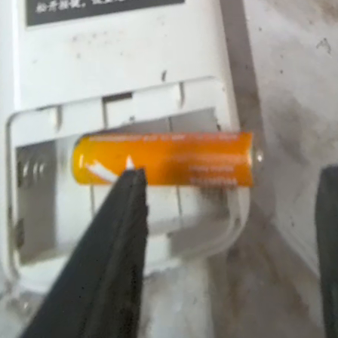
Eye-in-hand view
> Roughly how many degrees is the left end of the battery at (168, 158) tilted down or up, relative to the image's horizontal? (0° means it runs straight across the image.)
up by 3°
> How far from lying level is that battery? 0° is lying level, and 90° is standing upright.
20°
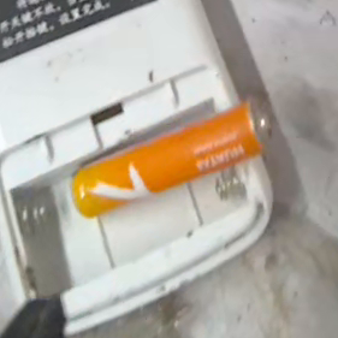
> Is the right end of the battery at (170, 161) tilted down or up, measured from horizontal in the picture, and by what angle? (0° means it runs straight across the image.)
up by 21°
